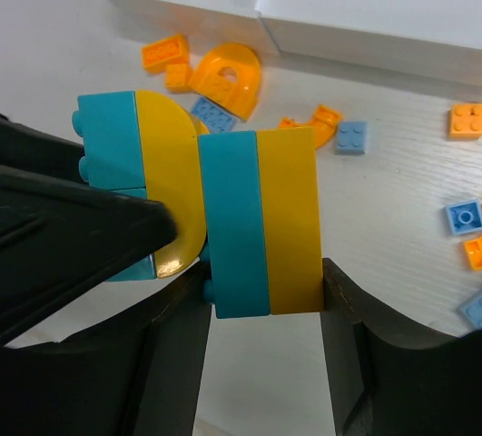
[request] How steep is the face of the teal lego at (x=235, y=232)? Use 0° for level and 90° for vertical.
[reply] 20°.
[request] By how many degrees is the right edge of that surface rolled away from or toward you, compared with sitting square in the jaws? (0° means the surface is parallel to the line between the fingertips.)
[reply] 0°.
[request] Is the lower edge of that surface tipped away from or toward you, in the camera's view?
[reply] Away.
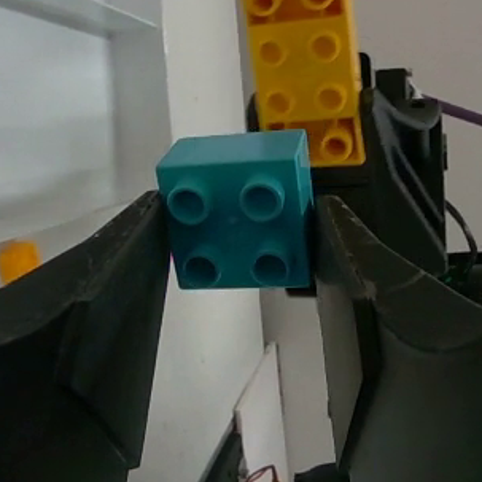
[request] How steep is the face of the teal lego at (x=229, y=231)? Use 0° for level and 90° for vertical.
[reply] 85°.
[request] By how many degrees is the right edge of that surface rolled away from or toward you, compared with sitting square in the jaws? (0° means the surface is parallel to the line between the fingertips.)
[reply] 4° toward.
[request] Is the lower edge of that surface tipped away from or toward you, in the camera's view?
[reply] Away.
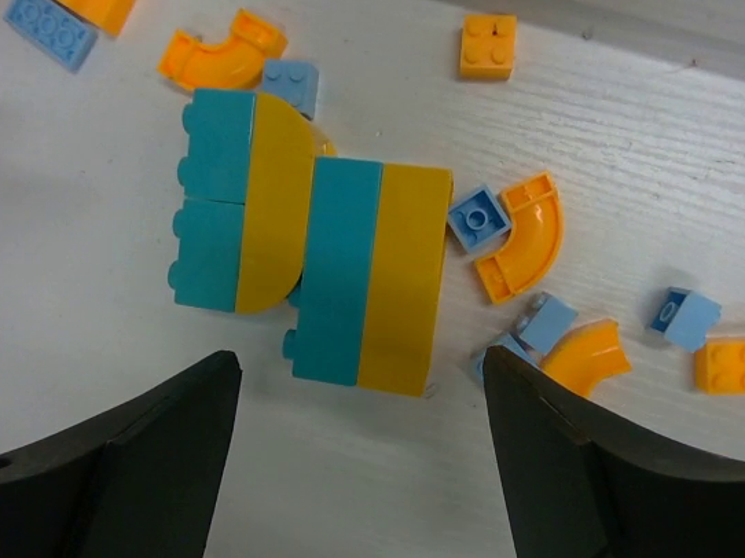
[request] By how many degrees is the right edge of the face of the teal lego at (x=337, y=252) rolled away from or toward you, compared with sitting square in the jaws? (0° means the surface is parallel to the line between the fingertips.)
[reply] 9° toward.
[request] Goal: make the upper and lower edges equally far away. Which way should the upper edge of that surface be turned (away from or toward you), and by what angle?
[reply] Turn it 2° away from me.
